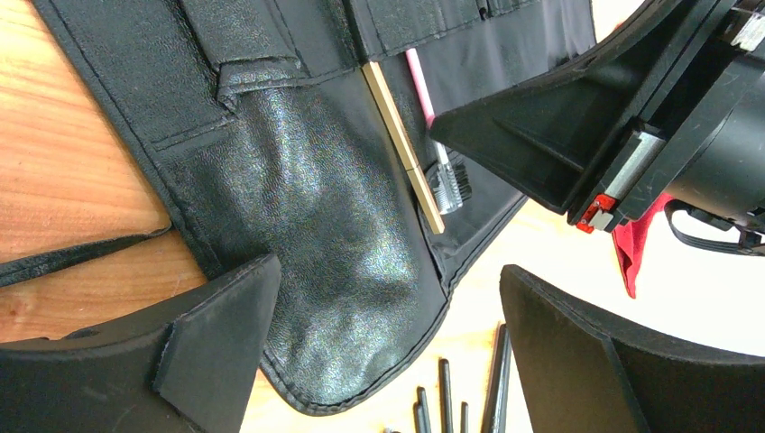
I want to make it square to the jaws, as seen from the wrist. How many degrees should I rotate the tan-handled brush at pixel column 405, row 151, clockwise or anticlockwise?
Turn it clockwise by 27°.
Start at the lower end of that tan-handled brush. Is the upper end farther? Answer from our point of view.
No.
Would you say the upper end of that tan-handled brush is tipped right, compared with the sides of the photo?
No.
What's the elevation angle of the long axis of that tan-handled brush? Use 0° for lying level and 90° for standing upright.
2°.
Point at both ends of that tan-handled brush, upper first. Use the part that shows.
column 368, row 63 and column 440, row 233
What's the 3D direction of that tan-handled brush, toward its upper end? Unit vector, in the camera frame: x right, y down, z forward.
x=-0.40, y=-0.85, z=-0.35
